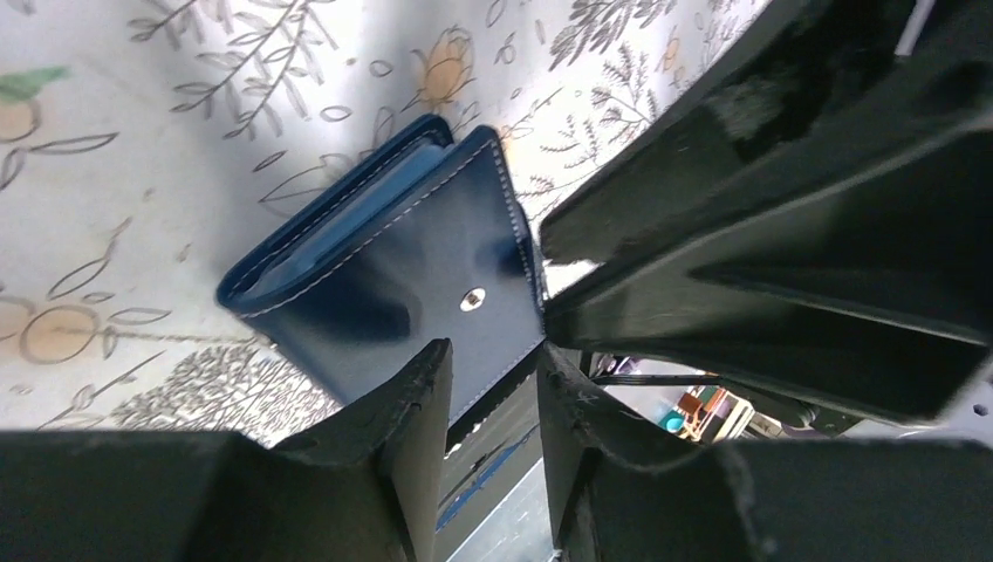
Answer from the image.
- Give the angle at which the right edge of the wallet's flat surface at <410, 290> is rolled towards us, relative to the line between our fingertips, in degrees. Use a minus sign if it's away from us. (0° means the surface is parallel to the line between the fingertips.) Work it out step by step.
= Normal (right, down, forward): (0.64, 0.51, -0.57)
Line between the fingertips: (1.00, 0.00, 0.00)
Result: -40
